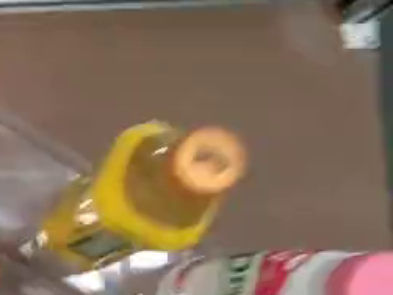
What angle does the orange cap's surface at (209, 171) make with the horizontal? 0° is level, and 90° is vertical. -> 3°
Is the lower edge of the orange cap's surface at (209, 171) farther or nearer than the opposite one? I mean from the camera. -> nearer
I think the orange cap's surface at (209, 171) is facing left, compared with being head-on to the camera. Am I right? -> no
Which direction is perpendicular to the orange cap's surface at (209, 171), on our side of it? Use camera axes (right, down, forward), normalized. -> x=0.39, y=-0.22, z=-0.90
